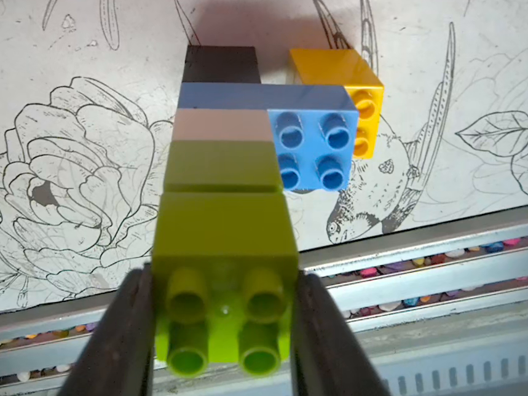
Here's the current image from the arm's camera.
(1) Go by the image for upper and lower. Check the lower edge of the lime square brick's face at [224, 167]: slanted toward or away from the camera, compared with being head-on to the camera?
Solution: toward
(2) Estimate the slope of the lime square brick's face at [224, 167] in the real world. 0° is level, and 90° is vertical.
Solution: 89°
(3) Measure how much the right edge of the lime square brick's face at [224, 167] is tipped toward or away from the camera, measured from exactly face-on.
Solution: away by 2°
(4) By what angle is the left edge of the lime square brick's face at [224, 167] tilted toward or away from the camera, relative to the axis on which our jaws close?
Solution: toward by 1°
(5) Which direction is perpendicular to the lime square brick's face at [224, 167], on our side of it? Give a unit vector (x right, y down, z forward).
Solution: [0.06, -0.77, -0.63]
